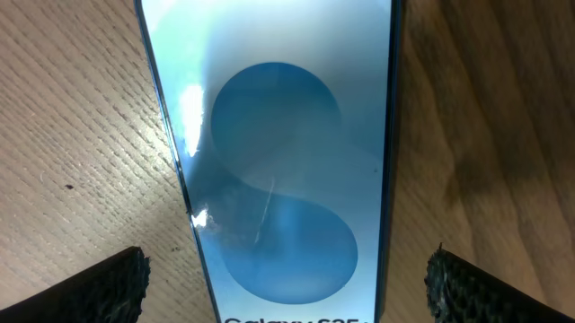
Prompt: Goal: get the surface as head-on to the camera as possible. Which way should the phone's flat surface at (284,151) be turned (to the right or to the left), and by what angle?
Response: Turn it to the right by 4 degrees

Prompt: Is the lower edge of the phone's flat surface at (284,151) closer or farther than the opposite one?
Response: Farther

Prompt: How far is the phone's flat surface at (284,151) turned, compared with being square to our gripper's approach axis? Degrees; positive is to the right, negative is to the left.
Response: -3

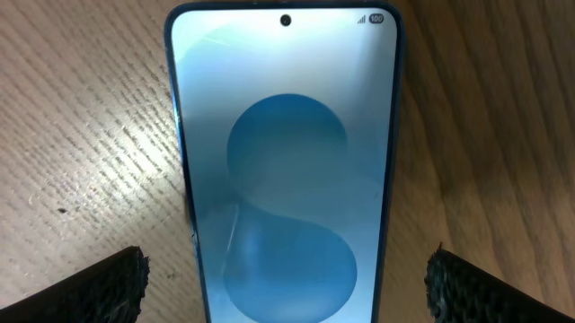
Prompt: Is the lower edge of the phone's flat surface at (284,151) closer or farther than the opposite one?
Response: Farther

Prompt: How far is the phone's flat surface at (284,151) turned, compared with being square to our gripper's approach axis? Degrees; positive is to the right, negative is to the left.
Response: 4

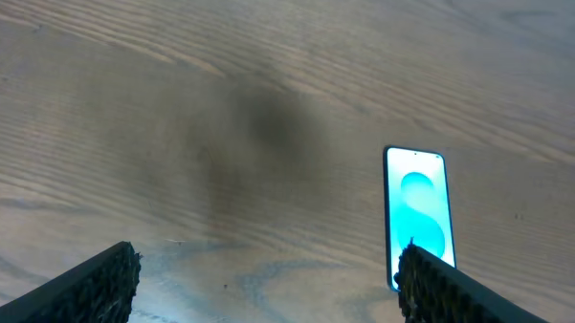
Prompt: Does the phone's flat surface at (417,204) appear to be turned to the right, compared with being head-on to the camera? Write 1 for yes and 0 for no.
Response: 1

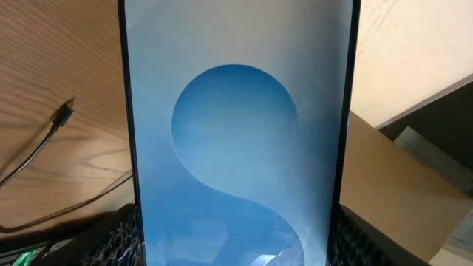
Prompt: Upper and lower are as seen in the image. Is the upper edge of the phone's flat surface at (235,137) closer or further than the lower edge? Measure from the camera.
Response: Closer

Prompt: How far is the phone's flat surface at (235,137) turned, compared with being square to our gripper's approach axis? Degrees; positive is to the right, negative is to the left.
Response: 1

